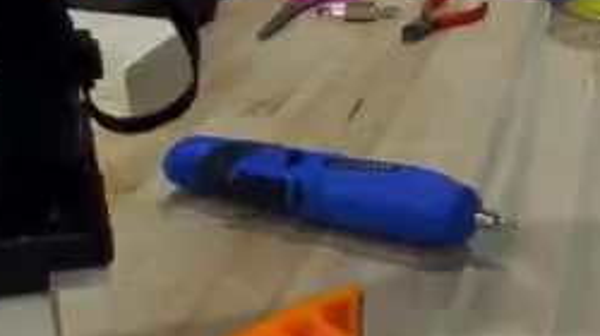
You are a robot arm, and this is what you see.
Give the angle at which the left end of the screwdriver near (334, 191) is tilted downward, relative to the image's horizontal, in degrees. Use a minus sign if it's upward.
-11

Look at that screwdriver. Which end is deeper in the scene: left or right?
the left end

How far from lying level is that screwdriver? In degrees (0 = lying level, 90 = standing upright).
2 degrees

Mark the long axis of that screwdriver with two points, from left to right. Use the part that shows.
(164, 157) and (502, 225)

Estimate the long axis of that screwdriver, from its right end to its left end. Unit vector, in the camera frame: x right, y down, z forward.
[-0.88, -0.17, 0.44]

